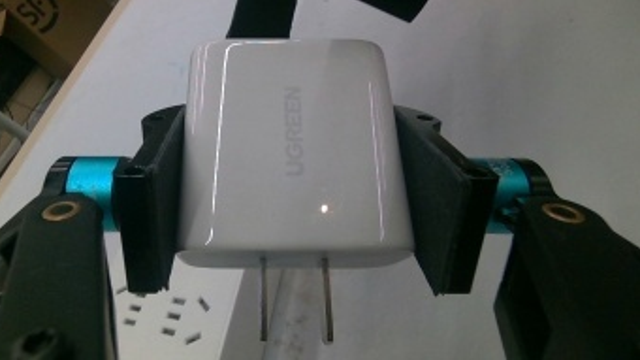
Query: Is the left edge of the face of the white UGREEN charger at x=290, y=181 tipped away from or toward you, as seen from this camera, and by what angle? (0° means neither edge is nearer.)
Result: toward me by 2 degrees
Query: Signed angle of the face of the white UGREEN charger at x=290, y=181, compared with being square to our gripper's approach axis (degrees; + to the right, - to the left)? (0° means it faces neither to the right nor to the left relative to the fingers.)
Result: -4
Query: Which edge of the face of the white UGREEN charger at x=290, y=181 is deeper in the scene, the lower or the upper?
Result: the upper edge
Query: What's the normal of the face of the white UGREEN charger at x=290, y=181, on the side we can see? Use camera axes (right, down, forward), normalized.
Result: x=0.10, y=-0.22, z=-0.97
